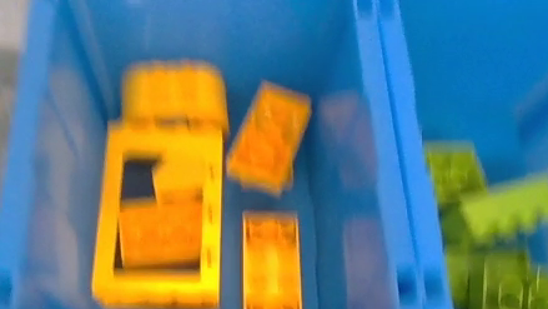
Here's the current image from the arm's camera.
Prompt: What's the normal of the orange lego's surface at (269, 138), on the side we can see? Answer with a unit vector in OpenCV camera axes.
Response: [0.18, -0.48, -0.86]

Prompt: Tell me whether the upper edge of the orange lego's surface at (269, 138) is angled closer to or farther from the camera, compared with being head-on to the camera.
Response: farther

